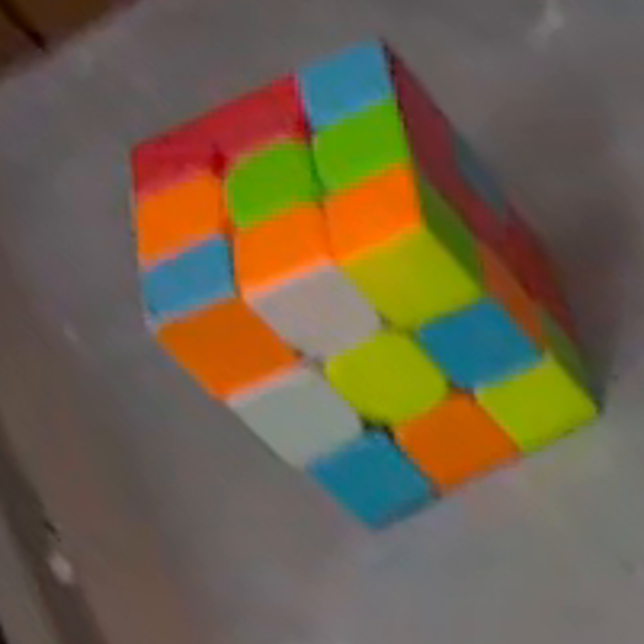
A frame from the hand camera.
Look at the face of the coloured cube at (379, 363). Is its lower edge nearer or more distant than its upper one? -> More distant
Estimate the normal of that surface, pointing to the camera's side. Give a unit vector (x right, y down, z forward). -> x=0.10, y=0.62, z=-0.78
